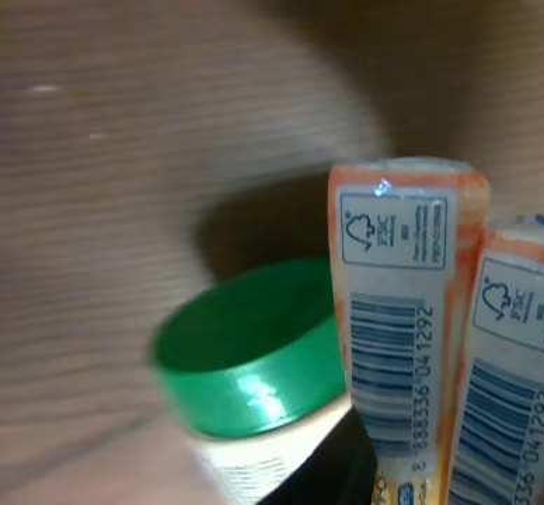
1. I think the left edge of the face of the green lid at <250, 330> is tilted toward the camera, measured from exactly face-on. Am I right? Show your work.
Normal (right, down, forward): x=-0.39, y=-0.77, z=-0.50
Result: No.
